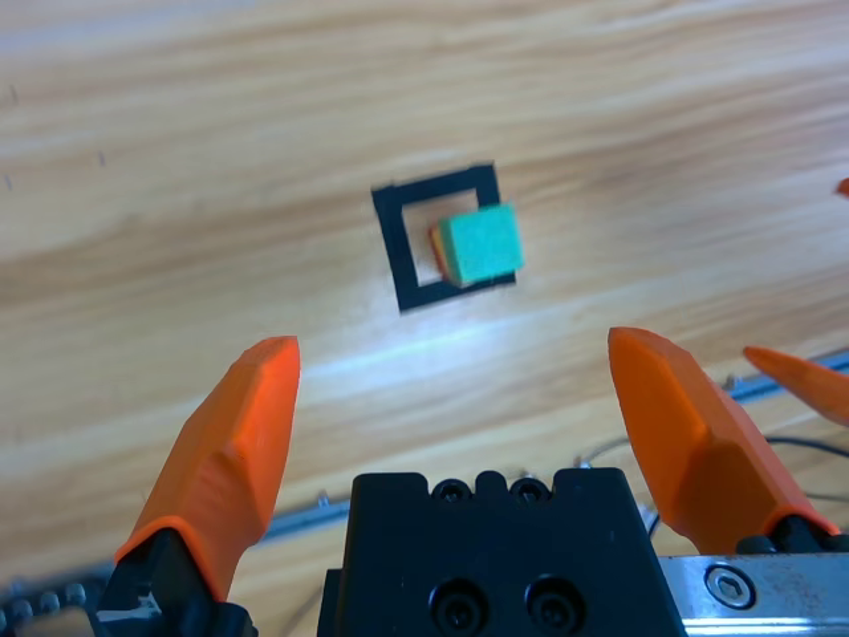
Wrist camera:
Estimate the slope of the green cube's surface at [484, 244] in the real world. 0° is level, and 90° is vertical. 2°.
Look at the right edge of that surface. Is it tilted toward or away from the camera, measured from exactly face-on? Away.
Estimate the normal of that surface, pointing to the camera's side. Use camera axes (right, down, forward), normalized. x=0.16, y=0.12, z=-0.98
